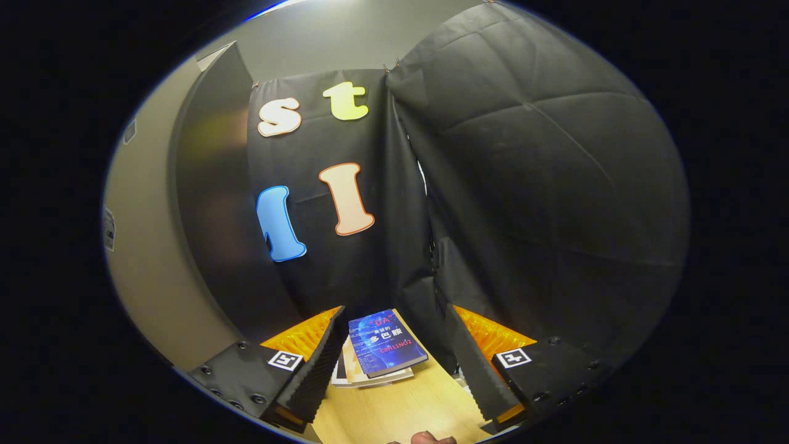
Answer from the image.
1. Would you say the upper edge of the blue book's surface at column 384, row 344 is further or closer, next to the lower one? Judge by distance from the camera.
further
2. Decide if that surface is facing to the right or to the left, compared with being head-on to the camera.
left
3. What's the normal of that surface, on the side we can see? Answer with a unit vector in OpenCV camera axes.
[-0.26, -0.94, -0.21]
